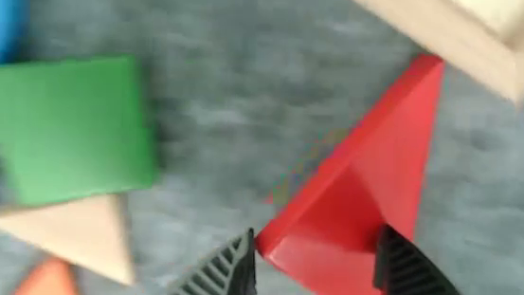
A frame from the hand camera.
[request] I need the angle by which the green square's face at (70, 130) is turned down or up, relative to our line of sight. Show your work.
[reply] Normal (right, down, forward): x=0.06, y=0.30, z=-0.95
Result: 17° down.
